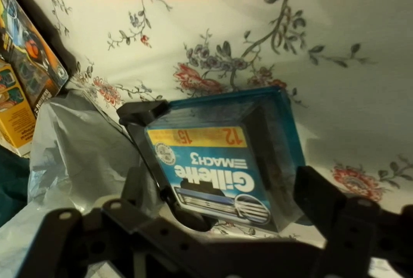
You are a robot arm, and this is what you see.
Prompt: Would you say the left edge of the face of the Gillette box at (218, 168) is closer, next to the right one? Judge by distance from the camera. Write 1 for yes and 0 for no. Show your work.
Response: Normal (right, down, forward): x=-0.54, y=0.52, z=-0.66
Result: 0

